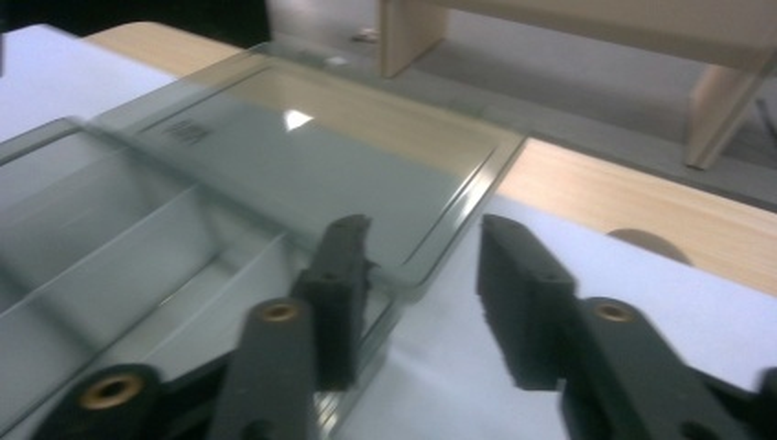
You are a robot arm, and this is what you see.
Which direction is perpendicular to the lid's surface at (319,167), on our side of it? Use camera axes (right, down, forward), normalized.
(0.03, -0.70, -0.71)
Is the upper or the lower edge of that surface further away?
Upper
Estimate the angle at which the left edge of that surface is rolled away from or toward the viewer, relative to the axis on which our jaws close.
Toward by 1°
